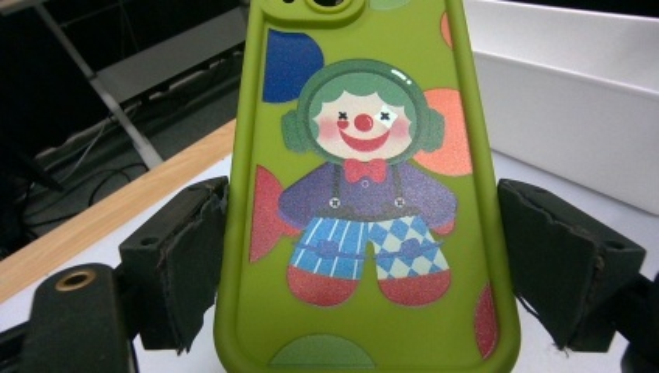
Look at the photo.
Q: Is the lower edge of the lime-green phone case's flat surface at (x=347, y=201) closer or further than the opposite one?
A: Closer.
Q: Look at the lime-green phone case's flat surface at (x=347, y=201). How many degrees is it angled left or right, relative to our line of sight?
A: Right by 4°.
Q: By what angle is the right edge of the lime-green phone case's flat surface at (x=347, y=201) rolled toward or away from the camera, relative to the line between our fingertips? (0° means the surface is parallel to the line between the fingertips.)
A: Away by 1°.
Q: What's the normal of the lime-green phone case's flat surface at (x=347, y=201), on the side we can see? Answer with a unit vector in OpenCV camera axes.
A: [0.02, -0.33, -0.94]
